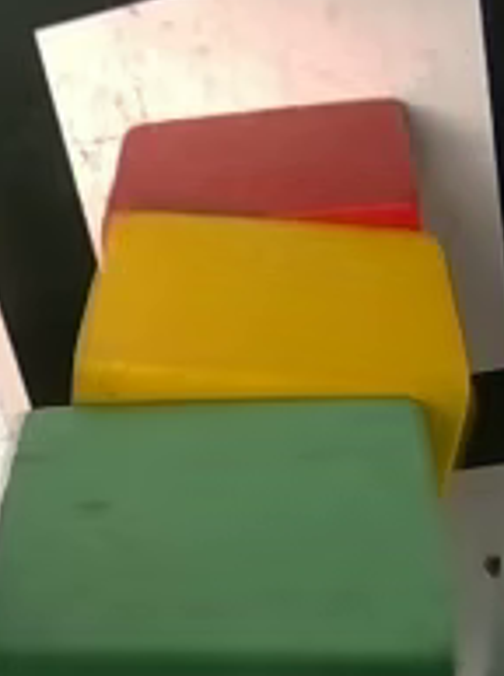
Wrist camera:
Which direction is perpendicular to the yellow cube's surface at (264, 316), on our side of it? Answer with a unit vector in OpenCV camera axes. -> [0.04, -0.87, -0.48]
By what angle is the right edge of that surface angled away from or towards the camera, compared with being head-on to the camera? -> away from the camera by 5 degrees
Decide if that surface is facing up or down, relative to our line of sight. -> up
